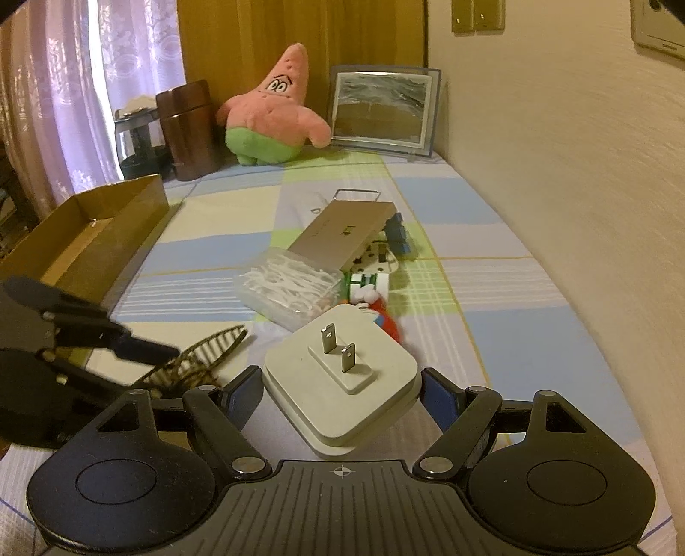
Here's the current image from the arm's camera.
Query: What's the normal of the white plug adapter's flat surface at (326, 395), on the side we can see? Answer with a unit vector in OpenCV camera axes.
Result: x=-0.06, y=-0.73, z=-0.68
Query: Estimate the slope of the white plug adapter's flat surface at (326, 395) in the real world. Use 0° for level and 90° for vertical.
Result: 3 degrees
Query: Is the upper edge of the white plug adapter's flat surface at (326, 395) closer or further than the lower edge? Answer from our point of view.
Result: further
